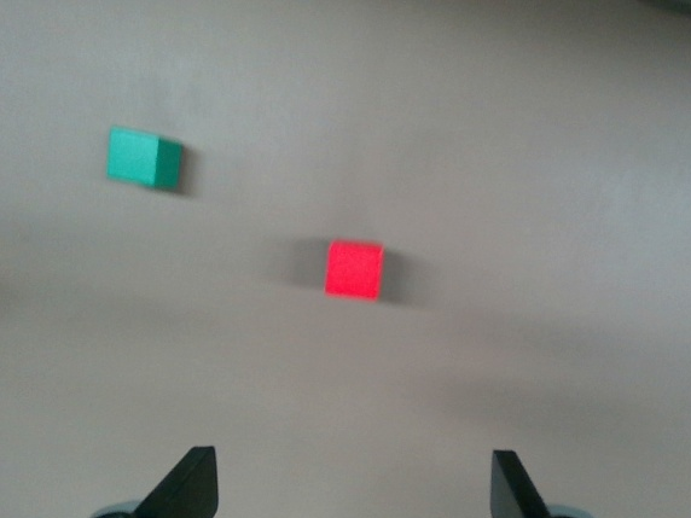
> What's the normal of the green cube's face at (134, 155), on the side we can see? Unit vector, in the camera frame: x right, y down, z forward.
x=-0.09, y=0.14, z=-0.99
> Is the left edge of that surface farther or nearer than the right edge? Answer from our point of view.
Farther.
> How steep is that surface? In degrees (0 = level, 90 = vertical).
2°.
